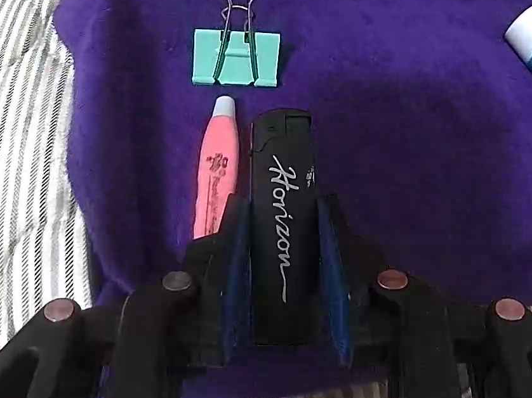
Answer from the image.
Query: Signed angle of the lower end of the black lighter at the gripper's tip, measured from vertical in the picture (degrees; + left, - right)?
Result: 0
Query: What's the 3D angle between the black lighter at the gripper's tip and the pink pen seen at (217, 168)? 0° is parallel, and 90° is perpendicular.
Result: 4°
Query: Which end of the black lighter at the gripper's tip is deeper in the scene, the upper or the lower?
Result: upper
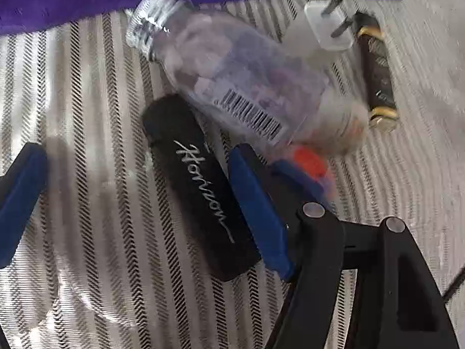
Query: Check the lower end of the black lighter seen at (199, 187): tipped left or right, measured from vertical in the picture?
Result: right
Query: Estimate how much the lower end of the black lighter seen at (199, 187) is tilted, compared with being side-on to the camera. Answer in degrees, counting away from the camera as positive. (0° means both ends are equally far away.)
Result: -1
